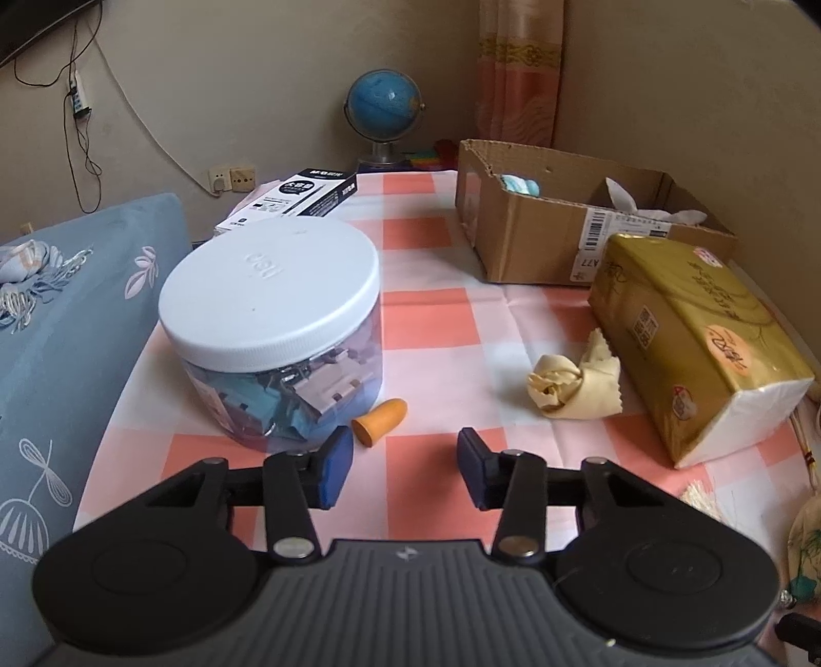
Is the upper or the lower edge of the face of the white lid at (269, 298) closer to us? lower
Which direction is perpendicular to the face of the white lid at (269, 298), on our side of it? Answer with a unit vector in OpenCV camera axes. (0.04, -0.72, -0.69)
